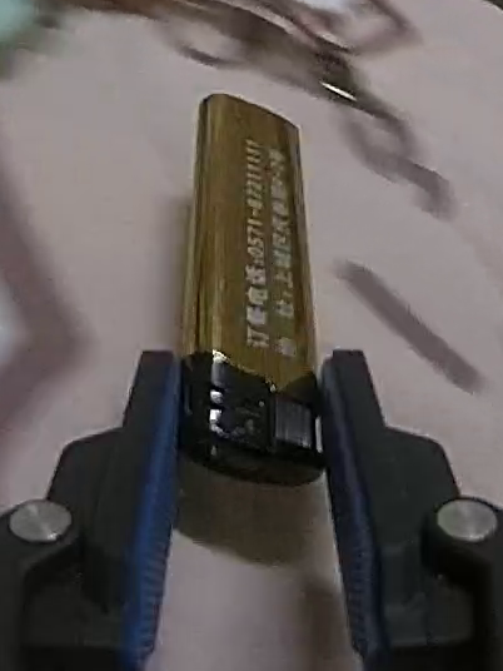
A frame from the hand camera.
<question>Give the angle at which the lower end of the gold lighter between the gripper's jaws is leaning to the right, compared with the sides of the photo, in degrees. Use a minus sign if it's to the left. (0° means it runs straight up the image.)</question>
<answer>-1</answer>
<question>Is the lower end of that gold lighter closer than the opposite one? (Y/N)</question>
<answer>Y</answer>
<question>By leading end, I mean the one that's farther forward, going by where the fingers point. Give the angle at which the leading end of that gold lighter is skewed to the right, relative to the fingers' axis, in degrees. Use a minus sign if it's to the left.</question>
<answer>1</answer>
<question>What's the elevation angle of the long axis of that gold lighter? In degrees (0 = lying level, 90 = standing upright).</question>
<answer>1 degree</answer>
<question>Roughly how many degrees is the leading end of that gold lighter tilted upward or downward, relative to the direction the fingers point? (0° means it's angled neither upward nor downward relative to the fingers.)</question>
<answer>32 degrees upward</answer>
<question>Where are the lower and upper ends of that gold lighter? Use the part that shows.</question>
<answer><247, 484> and <252, 94></answer>
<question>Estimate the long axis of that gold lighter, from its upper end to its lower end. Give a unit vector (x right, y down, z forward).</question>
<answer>[-0.01, 0.85, -0.53]</answer>
